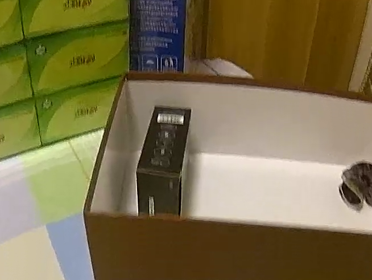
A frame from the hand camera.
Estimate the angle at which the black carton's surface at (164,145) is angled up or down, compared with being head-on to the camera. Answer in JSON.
{"direction": "up", "degrees": 55}

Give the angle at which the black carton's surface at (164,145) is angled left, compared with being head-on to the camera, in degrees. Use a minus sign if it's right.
-3

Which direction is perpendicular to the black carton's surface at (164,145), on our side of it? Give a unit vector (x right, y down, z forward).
x=0.06, y=-0.83, z=-0.56

